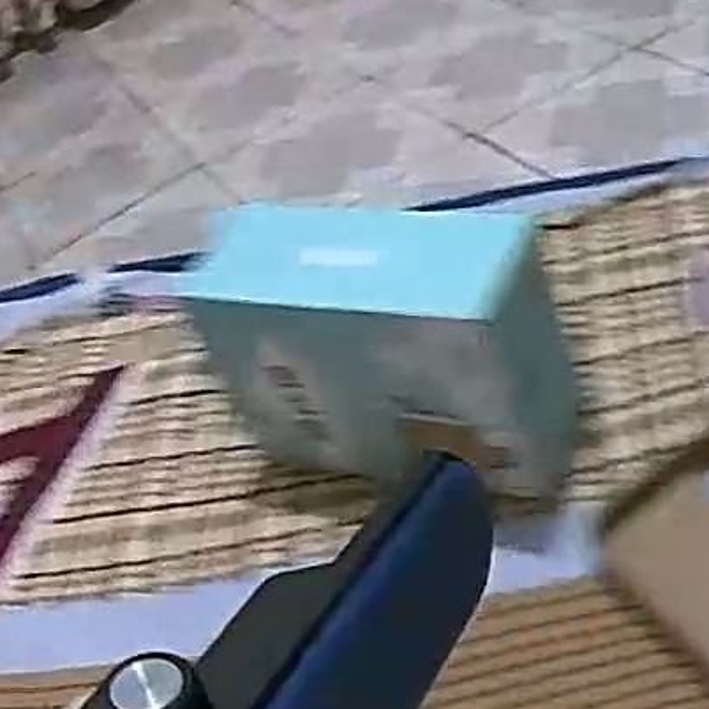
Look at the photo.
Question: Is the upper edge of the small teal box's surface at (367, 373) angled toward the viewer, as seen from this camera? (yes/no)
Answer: Yes.

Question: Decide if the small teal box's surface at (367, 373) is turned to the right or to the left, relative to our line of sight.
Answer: To the left.

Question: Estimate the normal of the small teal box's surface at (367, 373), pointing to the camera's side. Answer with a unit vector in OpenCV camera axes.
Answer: [-0.44, 0.64, -0.63]

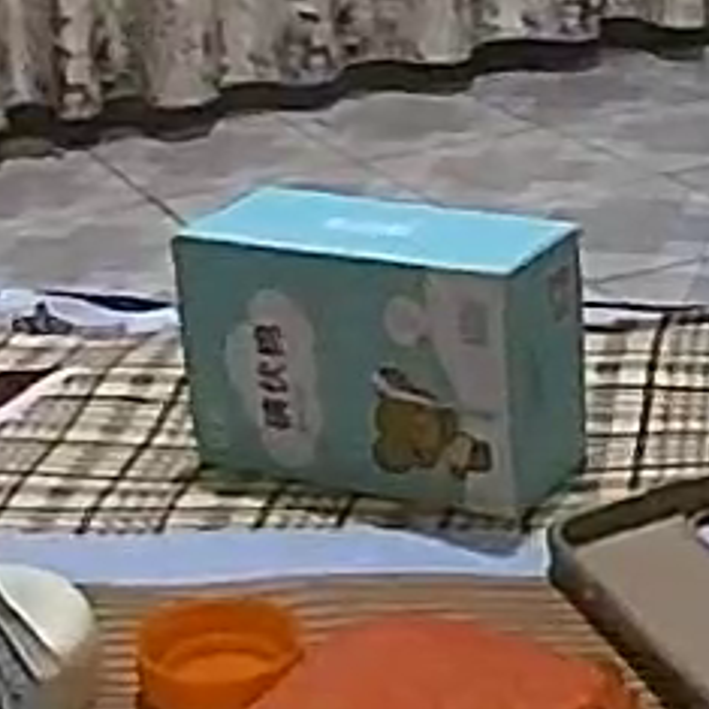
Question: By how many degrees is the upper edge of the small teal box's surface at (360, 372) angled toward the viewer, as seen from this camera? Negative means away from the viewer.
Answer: 21

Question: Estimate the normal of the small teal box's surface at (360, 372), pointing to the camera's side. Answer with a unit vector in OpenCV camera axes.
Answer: [-0.53, 0.30, -0.80]

